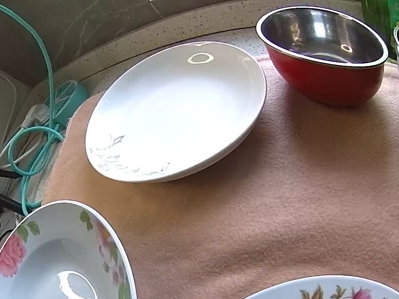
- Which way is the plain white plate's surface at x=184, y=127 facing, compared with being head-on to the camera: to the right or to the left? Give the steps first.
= Normal (right, down, forward): (-0.33, -0.57, -0.75)
Result: Left.
